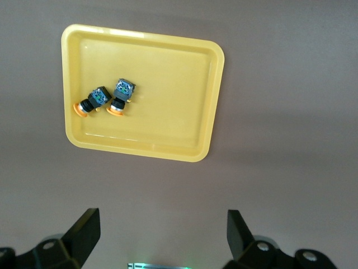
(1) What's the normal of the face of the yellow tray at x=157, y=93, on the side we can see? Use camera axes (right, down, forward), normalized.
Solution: x=-0.05, y=0.31, z=-0.95
